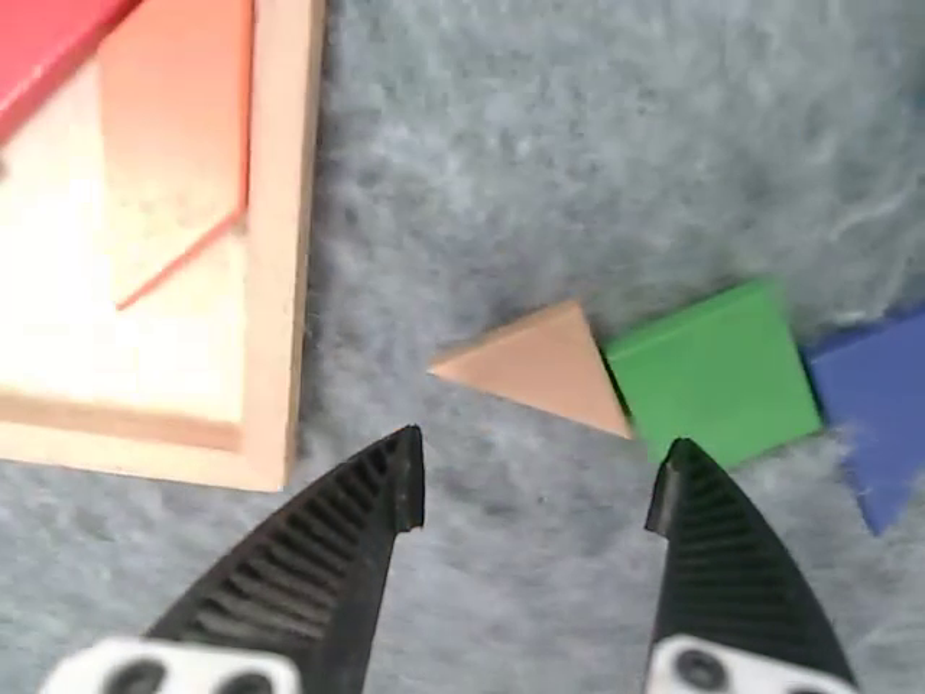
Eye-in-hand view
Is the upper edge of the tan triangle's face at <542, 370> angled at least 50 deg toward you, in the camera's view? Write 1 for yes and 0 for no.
0

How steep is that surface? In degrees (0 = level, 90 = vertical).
2 deg

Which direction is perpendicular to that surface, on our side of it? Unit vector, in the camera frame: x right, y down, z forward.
x=-0.04, y=0.43, z=-0.90

